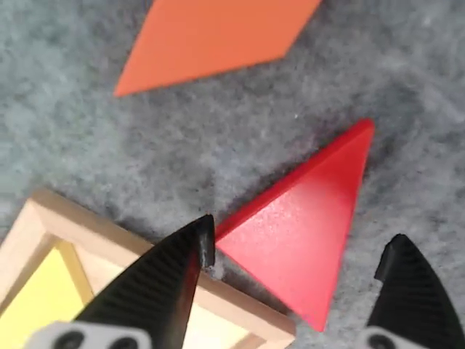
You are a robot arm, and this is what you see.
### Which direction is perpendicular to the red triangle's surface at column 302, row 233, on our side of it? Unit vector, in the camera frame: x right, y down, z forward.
(-0.03, 0.49, -0.87)

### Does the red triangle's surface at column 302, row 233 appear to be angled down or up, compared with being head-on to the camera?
down

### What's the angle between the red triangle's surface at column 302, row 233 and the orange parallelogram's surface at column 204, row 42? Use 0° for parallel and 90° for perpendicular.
4 degrees

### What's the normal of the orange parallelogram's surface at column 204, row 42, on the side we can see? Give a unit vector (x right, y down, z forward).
(-0.01, 0.54, -0.84)

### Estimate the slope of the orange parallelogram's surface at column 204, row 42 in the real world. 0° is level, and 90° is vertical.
1 degree

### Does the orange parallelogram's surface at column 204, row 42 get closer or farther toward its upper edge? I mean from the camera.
closer

